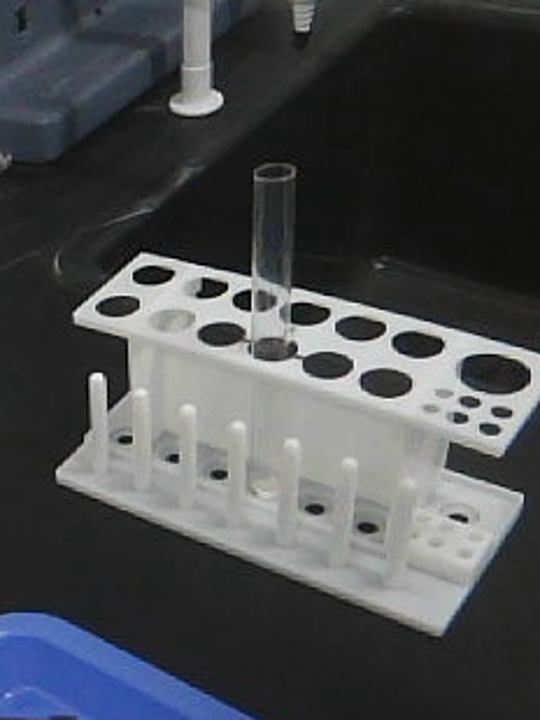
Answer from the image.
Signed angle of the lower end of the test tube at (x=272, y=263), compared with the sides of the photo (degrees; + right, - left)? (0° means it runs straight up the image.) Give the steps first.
Ends: lower (x=270, y=360); upper (x=274, y=163)
Result: -1
